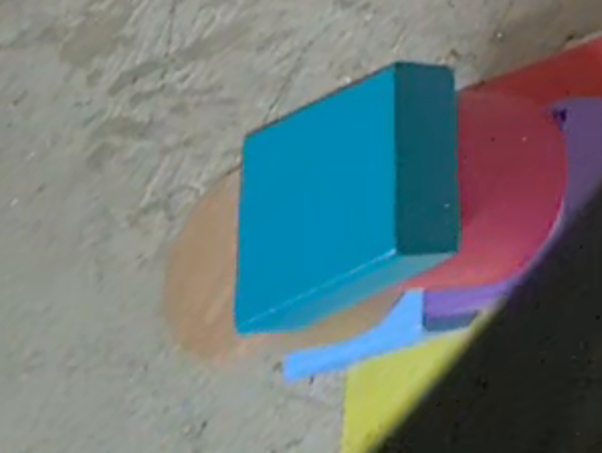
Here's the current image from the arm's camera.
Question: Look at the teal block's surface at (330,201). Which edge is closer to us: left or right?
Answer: right

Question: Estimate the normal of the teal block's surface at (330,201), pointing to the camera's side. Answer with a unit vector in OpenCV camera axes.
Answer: [-0.69, -0.06, -0.72]

